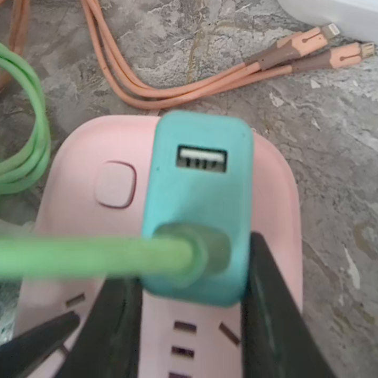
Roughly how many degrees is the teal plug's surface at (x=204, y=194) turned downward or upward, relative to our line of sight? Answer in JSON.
{"direction": "up", "degrees": 1}

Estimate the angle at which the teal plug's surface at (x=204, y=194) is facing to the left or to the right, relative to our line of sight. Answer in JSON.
{"direction": "none", "degrees": 0}

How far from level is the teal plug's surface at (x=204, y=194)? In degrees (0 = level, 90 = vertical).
6 deg

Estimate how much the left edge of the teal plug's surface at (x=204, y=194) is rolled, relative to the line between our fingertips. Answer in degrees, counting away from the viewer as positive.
4

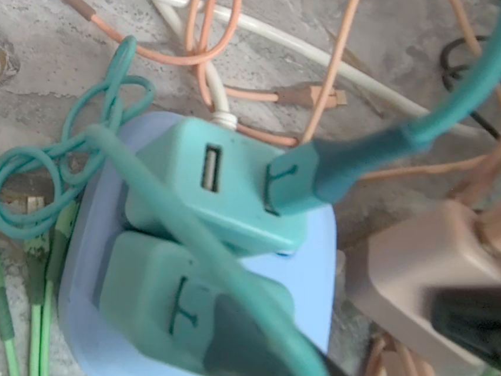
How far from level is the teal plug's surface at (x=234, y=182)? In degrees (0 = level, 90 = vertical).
7 deg

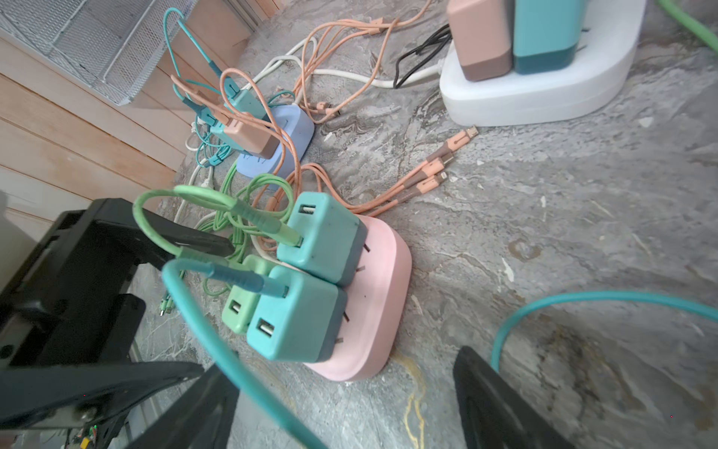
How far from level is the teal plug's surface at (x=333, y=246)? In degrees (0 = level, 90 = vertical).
89 deg

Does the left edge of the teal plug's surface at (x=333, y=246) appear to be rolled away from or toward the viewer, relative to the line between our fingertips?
toward

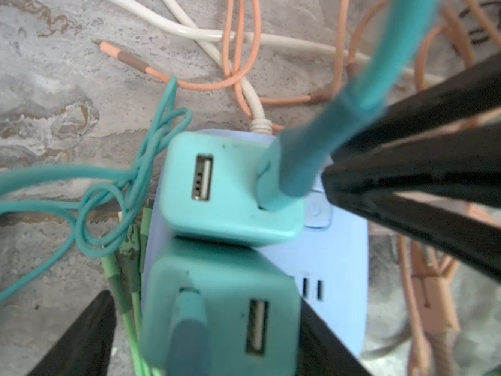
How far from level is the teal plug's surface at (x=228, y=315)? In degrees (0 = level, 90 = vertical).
2 deg

